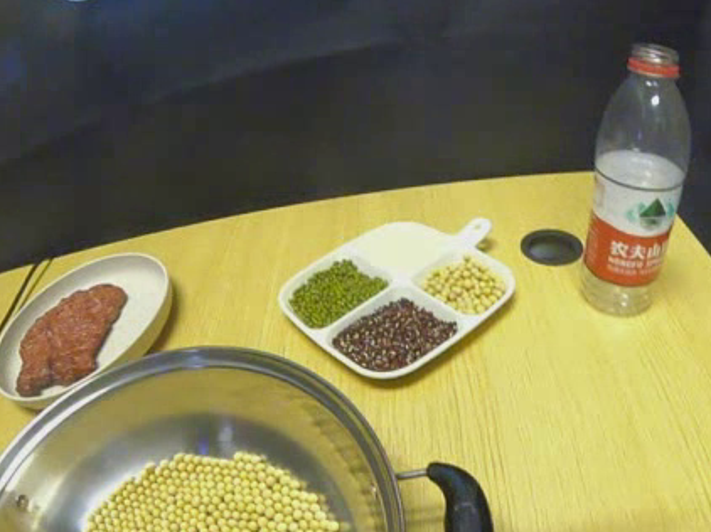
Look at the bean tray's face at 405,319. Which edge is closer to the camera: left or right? The right edge
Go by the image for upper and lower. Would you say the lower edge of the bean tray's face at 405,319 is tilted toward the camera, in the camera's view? Yep
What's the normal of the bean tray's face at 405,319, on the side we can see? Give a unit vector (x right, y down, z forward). [-0.23, -0.78, -0.58]
